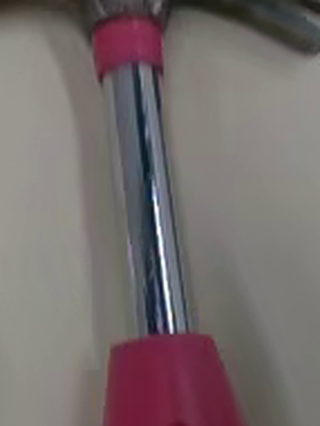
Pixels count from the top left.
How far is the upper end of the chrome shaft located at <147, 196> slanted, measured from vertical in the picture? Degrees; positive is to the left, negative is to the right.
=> 8
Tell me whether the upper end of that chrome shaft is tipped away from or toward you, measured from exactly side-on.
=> Away.
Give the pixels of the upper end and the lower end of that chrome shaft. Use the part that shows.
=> <128, 64> and <166, 334>
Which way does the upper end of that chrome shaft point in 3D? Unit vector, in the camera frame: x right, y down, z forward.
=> (-0.14, -0.94, 0.31)
